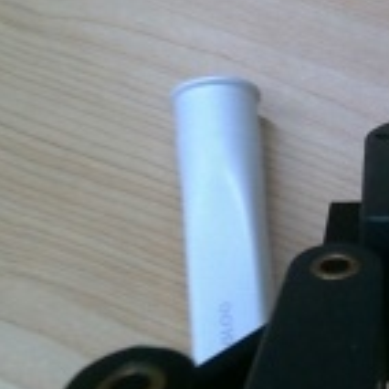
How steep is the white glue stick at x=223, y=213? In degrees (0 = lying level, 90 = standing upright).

3 deg

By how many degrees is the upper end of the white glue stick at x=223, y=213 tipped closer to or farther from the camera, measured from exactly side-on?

15 deg farther from the camera

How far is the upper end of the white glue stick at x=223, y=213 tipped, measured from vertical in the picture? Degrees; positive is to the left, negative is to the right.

4

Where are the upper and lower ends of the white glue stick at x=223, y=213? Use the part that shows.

x=213, y=78 and x=235, y=355

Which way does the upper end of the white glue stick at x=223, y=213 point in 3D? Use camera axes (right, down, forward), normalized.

x=-0.07, y=-0.96, z=0.29

